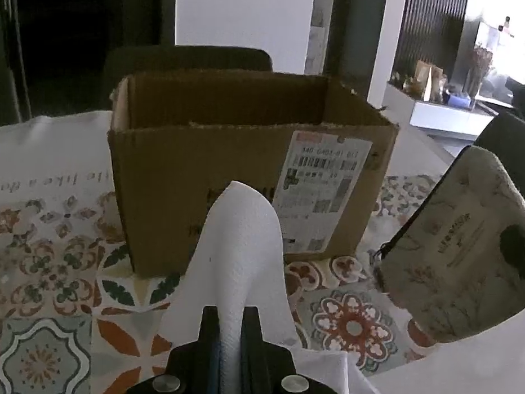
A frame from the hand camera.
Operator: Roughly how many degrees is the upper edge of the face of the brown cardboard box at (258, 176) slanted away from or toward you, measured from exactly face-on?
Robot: Toward me by 35 deg.
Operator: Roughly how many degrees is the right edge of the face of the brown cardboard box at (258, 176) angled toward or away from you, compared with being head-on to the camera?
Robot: Away from me by 18 deg.
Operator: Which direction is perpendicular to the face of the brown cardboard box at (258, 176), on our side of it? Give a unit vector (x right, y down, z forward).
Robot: [0.26, 0.60, -0.76]
